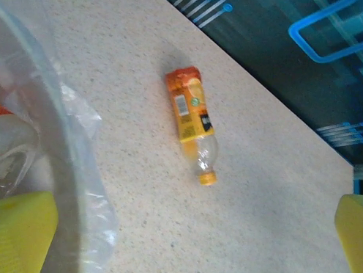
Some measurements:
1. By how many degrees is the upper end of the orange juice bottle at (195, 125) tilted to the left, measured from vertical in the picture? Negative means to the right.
15
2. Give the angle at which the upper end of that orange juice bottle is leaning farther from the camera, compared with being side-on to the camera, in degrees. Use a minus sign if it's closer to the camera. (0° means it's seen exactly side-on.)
-3
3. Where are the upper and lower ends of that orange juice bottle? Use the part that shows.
(181, 68) and (211, 184)
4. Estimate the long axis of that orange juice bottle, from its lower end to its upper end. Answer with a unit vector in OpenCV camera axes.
(-0.25, -0.96, -0.07)
